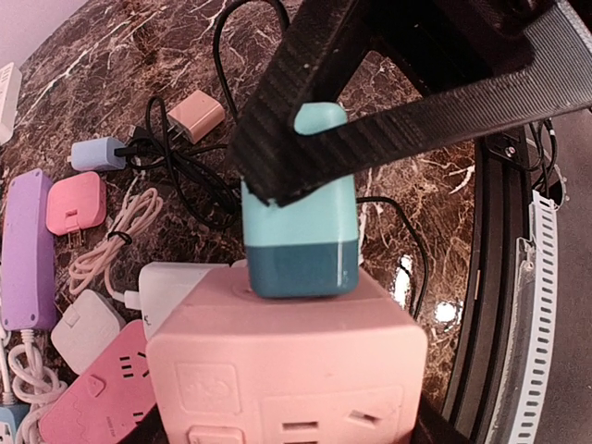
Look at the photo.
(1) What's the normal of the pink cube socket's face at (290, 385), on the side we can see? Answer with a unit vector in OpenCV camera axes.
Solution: x=0.05, y=0.01, z=-1.00
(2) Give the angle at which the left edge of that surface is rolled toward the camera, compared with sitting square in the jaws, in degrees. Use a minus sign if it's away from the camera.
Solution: 2
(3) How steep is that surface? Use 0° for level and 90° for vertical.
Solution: 23 deg
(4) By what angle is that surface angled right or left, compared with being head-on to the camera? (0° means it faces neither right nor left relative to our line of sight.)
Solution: 2 deg right
